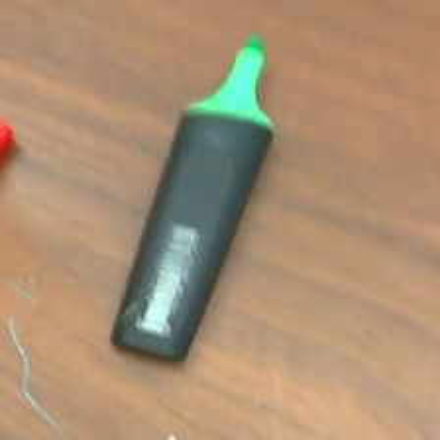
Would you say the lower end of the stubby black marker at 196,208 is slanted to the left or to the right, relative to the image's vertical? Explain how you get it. Ends: lower 146,354; upper 255,38
Result: Left.
